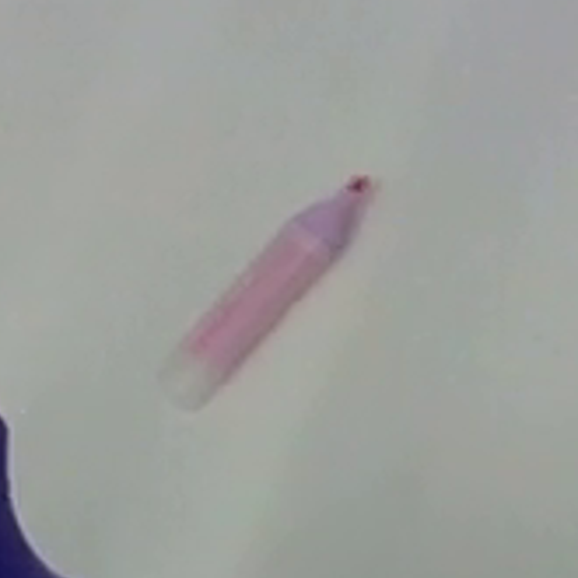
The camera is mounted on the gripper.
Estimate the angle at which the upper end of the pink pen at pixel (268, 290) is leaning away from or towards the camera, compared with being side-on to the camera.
2 deg towards

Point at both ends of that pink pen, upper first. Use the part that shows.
(369, 180) and (171, 396)

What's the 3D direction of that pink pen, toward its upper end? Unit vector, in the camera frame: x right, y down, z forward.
[0.68, -0.74, -0.03]

